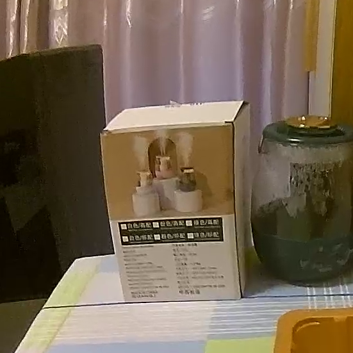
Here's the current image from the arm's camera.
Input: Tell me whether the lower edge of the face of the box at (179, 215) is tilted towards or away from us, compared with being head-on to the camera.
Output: Away from us
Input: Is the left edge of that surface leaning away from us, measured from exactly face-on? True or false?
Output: True
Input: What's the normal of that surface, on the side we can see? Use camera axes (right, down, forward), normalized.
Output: (-0.24, 0.27, -0.93)
